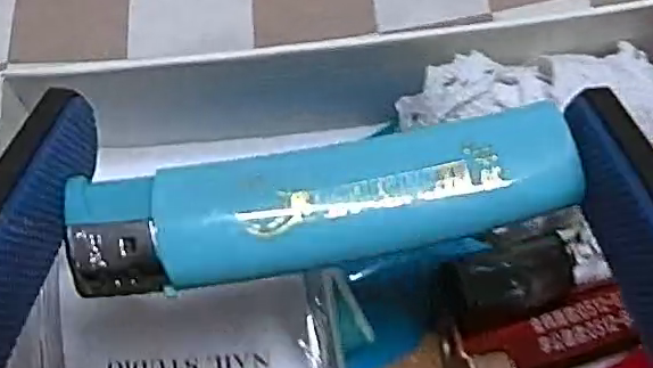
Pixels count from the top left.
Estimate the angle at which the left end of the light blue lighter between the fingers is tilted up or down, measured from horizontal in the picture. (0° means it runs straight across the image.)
11 degrees down
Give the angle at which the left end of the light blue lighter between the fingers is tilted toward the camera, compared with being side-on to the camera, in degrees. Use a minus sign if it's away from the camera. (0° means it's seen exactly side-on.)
4
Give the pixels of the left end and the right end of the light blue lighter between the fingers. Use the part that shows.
(66, 246) and (578, 149)
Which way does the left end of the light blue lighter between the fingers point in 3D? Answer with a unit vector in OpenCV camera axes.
x=-0.98, y=0.19, z=-0.07
